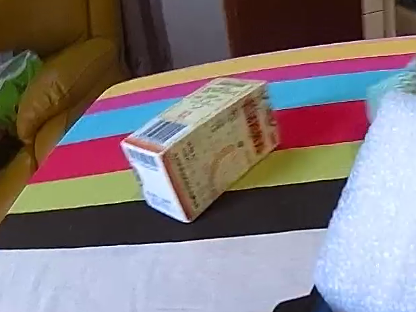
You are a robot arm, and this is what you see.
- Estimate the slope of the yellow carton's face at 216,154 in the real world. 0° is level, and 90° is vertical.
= 88°.
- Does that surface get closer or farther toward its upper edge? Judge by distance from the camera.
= Closer.
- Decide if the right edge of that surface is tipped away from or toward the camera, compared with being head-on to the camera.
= Away.
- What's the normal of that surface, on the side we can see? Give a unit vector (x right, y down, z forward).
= x=0.61, y=0.19, z=-0.77
